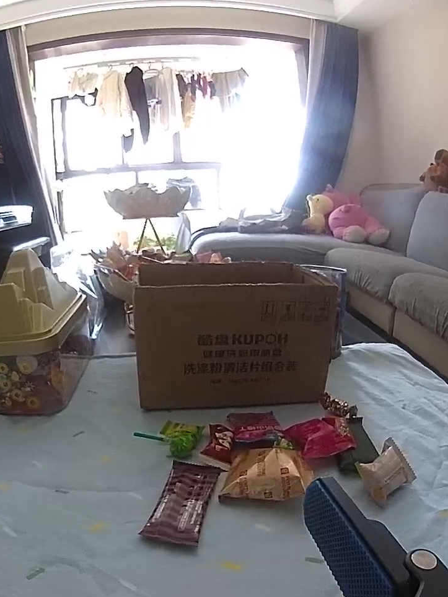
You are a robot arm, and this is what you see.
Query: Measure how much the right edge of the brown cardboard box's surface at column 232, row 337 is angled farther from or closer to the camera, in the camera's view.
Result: Farther by 11°
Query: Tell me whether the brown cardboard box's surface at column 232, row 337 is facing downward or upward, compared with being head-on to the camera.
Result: Down
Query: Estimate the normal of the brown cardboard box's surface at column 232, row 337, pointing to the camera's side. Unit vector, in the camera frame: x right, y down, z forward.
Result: (0.16, 0.27, -0.95)
